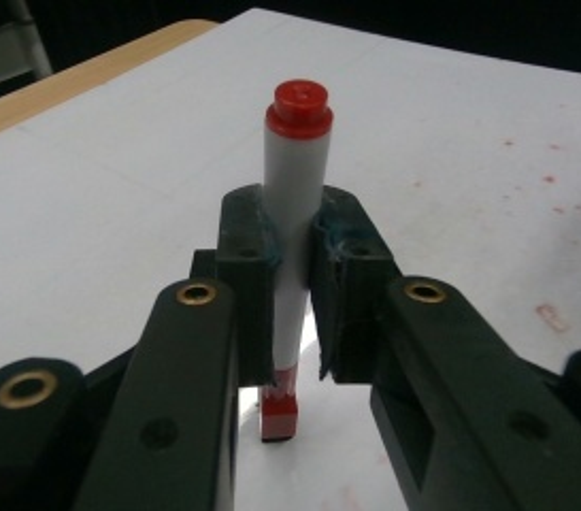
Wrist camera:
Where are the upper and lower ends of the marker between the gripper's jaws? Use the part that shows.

(300,79) and (282,441)

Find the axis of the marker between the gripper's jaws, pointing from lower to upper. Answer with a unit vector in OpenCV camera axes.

x=0.04, y=-0.85, z=-0.53

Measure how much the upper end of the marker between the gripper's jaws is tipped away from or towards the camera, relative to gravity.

away by 13°

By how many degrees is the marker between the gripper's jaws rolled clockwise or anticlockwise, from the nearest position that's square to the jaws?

0°

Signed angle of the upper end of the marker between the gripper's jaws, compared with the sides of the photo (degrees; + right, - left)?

3

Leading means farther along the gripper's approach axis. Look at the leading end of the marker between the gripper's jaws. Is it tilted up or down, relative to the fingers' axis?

down

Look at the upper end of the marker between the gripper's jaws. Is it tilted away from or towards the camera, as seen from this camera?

towards

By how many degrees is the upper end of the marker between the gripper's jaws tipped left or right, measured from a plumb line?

right by 2°

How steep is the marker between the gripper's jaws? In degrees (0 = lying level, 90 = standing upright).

77°

